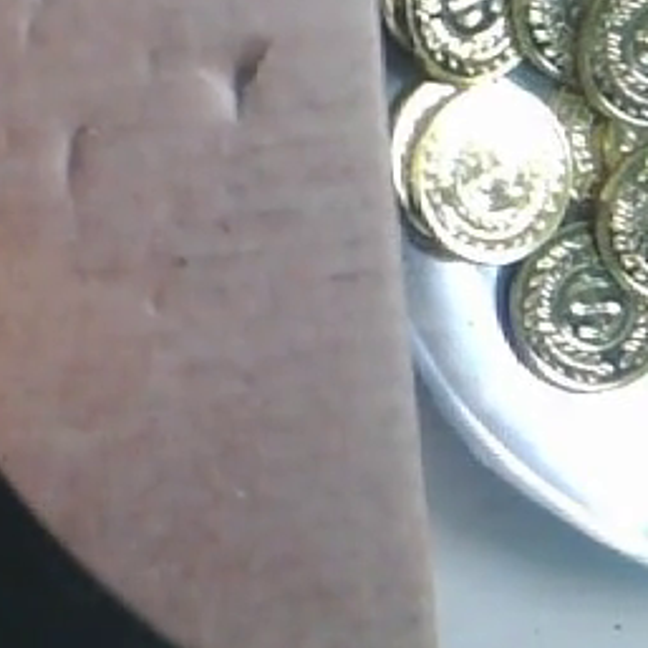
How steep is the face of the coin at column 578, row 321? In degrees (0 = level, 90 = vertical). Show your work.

Normal (right, down, forward): [0.43, 0.19, -0.88]
Up: [0.40, 0.21, -0.89]
Result: 2 degrees

